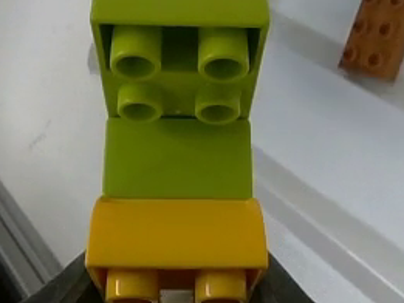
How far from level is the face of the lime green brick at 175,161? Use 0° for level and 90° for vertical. 46 degrees
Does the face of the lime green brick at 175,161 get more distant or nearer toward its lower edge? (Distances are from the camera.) nearer
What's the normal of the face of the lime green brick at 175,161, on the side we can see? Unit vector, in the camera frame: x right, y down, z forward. (0.01, -0.39, -0.92)
